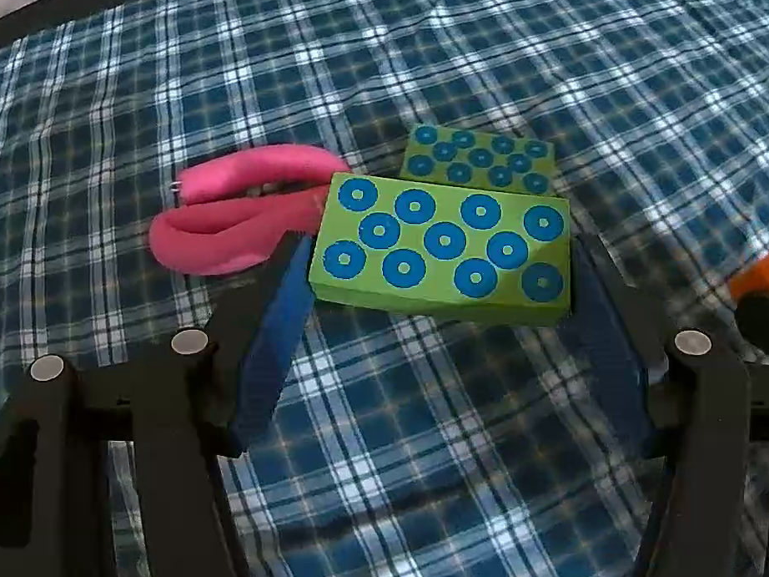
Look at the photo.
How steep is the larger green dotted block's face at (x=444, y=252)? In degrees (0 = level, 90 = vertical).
5°

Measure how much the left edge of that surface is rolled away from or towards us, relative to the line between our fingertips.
Towards us by 1°

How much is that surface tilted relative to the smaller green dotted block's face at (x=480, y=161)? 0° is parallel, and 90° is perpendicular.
5°

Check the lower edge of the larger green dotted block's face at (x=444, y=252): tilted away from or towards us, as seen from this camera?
Towards us

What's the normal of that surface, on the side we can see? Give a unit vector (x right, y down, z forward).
x=-0.06, y=-0.30, z=-0.95

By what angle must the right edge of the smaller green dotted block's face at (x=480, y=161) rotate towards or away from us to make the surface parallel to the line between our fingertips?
Turn it towards us by 2°

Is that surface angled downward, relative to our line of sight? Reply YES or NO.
NO

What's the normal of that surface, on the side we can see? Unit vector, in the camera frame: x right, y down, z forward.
x=-0.05, y=-0.37, z=-0.93

